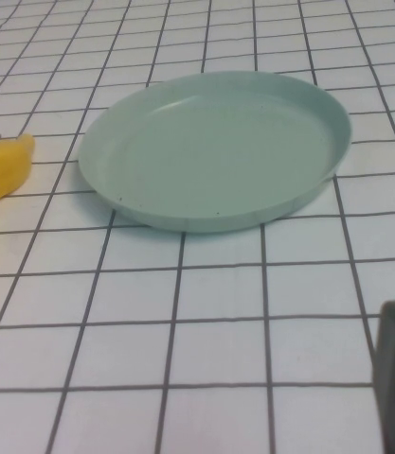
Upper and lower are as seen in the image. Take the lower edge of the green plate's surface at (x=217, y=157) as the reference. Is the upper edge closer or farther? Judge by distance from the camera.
farther

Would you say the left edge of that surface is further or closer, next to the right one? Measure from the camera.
further

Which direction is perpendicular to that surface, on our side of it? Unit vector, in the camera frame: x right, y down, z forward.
(-0.11, -0.77, -0.63)

